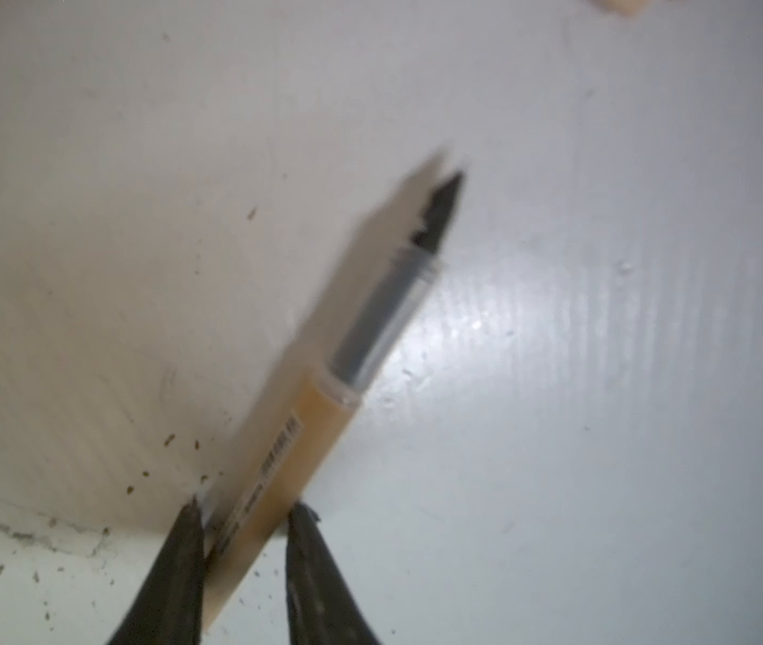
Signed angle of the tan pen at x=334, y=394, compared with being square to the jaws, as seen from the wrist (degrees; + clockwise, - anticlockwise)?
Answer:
29
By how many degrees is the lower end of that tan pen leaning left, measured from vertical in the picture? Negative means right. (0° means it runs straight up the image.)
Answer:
33
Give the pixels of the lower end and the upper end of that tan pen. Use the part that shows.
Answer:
x=193, y=615 and x=472, y=178
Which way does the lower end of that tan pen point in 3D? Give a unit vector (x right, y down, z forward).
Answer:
(-0.54, 0.84, 0.06)
